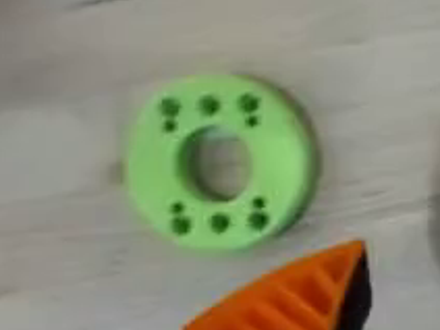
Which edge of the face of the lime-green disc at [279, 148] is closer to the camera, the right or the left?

Right

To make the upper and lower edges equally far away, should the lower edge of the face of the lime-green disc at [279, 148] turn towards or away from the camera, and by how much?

Turn it towards the camera by 1 degree

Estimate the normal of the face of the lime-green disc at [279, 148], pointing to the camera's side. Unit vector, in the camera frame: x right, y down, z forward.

[-0.36, 0.03, -0.93]

